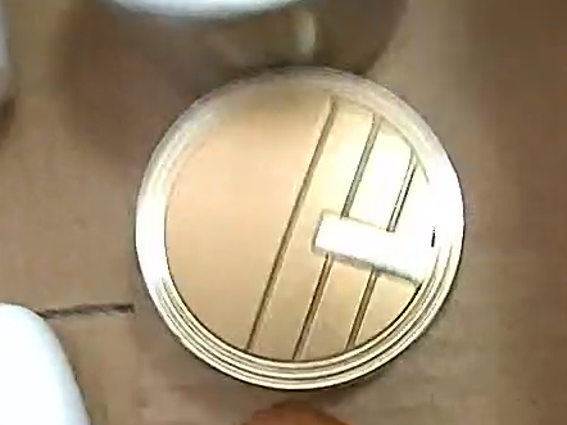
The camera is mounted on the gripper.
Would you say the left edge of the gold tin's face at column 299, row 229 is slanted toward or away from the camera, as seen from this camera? away
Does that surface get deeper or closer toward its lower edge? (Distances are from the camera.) closer
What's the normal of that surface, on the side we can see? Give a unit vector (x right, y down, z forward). x=-0.20, y=-0.20, z=-0.96
